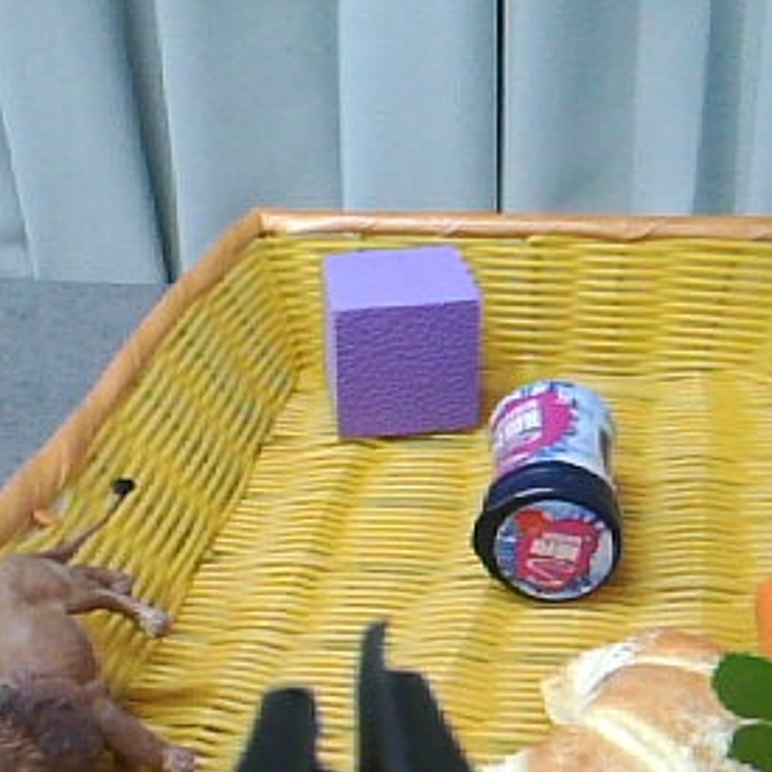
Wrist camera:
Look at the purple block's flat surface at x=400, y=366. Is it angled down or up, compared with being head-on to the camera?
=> Down.
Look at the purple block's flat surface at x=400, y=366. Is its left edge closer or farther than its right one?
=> Closer.
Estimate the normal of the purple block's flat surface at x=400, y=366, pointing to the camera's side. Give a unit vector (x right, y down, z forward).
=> (0.15, 0.52, -0.84)
